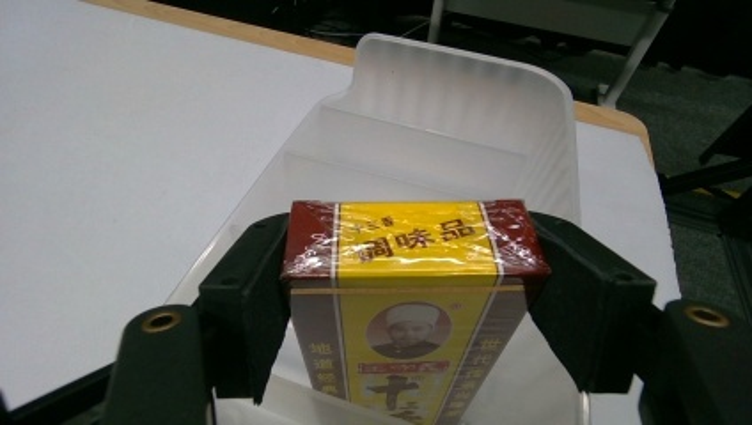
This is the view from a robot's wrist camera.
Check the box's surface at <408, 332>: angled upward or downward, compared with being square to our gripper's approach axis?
Down
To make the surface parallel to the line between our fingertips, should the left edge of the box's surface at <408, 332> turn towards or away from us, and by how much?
Turn it 1° away from us
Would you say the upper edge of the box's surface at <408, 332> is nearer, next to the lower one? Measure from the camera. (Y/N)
Y
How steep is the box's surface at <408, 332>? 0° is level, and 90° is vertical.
82°
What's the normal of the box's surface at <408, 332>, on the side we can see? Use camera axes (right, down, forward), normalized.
[0.03, 0.67, -0.75]
